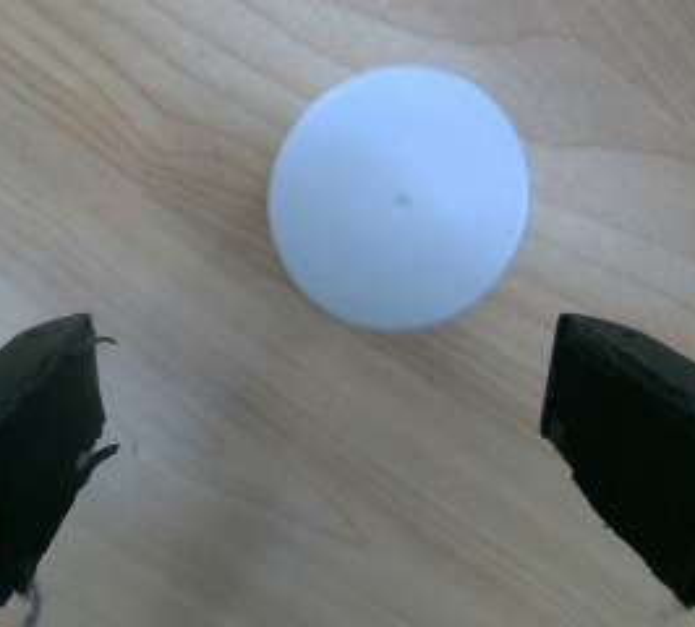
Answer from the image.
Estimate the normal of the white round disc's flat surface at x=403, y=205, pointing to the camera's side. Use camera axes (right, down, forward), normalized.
x=0.10, y=0.24, z=-0.97
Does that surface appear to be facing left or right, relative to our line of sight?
right
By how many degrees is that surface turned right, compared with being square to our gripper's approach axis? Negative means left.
-2
